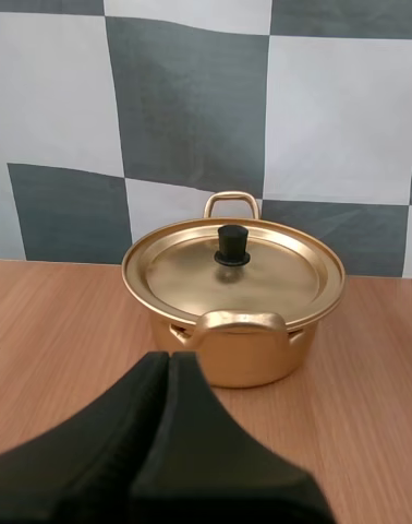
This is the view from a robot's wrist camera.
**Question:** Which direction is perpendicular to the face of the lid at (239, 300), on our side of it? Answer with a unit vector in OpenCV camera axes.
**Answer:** x=0.01, y=-0.89, z=-0.46

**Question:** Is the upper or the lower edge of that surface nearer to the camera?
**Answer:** the lower edge

